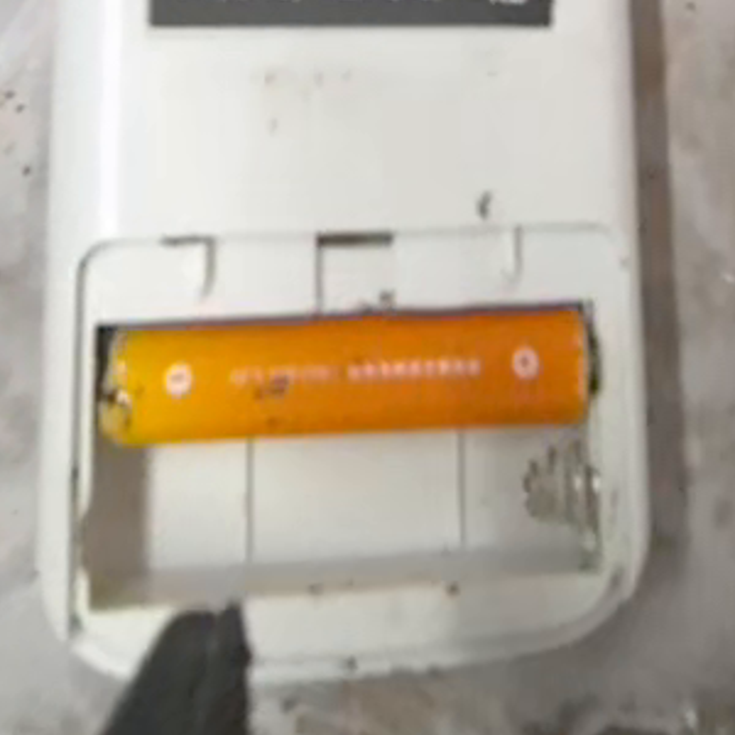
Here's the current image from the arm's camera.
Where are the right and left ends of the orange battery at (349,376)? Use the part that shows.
(593,361) and (99,392)
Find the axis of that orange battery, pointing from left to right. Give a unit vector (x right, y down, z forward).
[1.00, -0.04, 0.06]
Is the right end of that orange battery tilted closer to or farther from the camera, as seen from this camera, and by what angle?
3° farther.
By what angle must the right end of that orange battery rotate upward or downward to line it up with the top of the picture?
Turn it 3° down.
